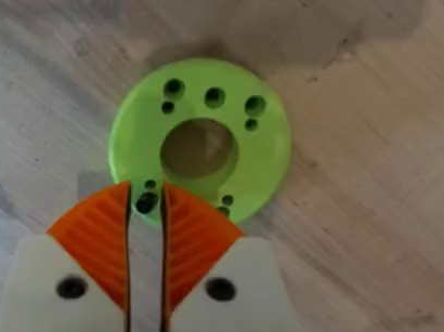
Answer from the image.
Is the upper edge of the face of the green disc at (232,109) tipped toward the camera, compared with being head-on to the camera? yes
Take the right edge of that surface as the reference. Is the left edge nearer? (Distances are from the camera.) yes
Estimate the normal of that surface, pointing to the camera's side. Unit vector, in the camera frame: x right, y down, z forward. [0.20, 0.32, -0.93]
